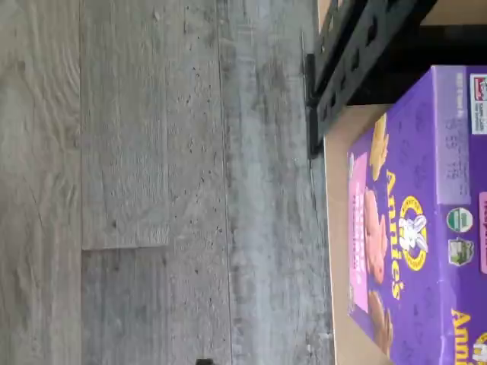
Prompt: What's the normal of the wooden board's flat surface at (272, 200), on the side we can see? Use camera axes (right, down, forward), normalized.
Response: (-0.01, -0.14, -0.99)

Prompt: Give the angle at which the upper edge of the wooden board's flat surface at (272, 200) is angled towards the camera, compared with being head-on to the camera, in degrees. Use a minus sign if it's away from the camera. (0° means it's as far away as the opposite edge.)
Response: -6

